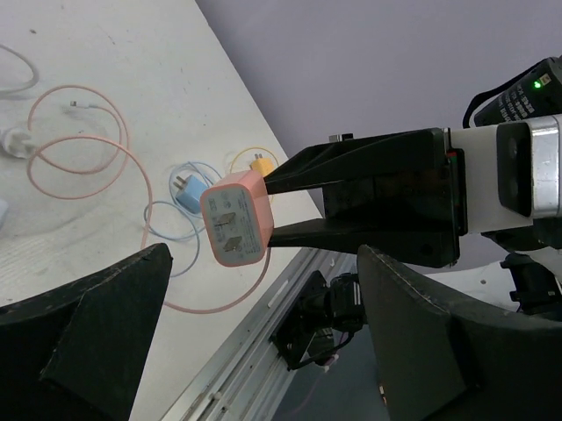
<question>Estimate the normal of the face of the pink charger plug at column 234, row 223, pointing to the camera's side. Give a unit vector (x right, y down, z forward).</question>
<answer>(-0.01, 0.26, -0.96)</answer>
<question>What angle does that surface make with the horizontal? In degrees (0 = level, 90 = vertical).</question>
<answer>63°.</answer>
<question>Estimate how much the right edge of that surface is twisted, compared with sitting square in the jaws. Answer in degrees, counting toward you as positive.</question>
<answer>1</answer>
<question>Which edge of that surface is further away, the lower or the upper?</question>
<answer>The lower edge.</answer>
